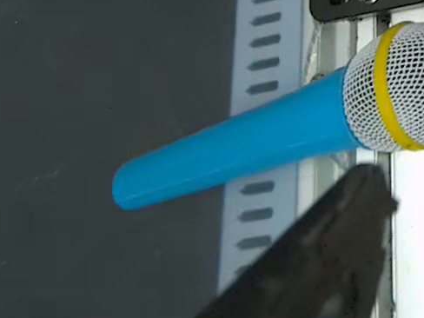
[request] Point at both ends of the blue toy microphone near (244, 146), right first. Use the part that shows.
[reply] (352, 105) and (112, 195)
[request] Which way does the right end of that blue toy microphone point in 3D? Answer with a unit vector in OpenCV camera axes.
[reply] [0.65, -0.18, -0.74]
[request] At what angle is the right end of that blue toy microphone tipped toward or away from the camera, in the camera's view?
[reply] 47° toward
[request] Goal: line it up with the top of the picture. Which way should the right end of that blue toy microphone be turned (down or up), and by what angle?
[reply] Turn it 21° down
